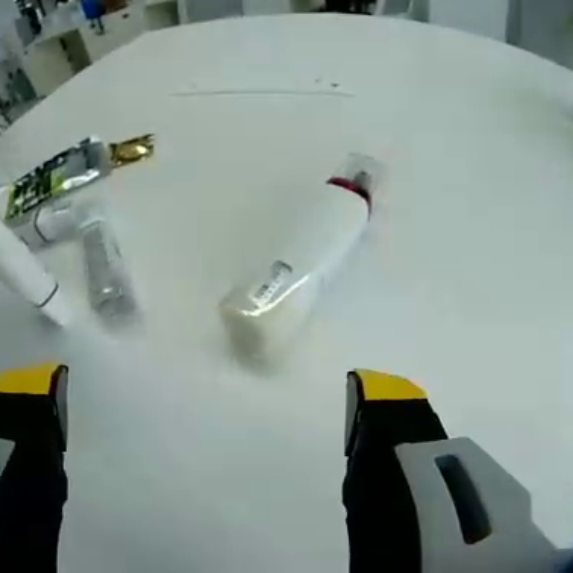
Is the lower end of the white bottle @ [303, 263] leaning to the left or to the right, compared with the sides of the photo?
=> to the left
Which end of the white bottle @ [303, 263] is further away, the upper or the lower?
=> the upper end
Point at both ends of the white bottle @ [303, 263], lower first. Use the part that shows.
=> [236, 354] and [361, 168]
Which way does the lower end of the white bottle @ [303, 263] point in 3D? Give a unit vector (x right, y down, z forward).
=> [-0.52, 0.74, -0.42]
